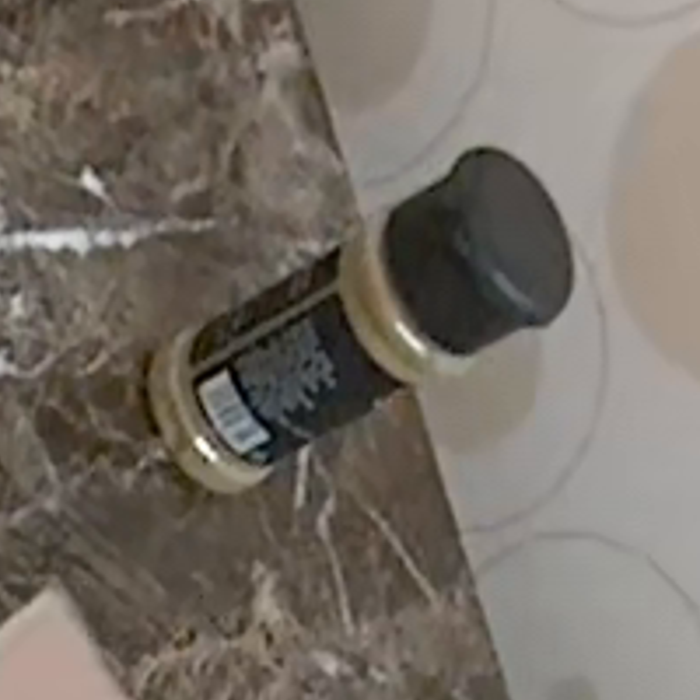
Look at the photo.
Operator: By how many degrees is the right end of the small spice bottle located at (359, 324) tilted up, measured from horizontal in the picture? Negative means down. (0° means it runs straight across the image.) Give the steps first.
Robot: Ends: right (555, 209); left (166, 438)
Result: 30
